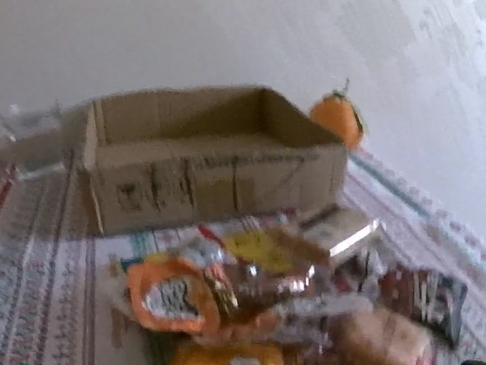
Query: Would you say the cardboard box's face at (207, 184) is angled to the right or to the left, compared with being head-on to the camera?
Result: Right
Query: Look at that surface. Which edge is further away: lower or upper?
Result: Lower
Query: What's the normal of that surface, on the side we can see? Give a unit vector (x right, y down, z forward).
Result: x=0.29, y=0.43, z=-0.85
